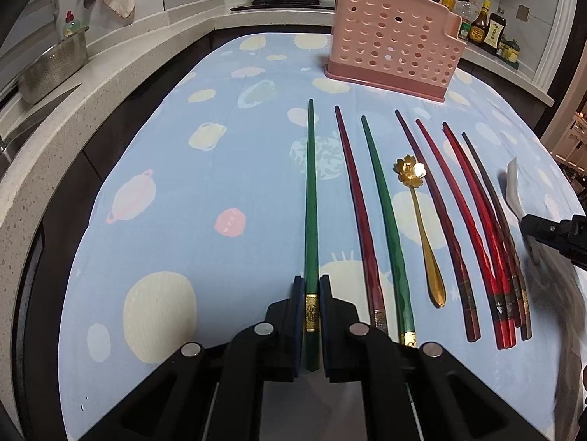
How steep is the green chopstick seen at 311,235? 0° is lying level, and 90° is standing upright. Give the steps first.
Ends: upper 311,99; lower 312,371
Axis, lower to upper (right, down, forward): [0.04, -0.83, 0.55]
Up: [0.02, -0.55, -0.83]
Result: 0 degrees.
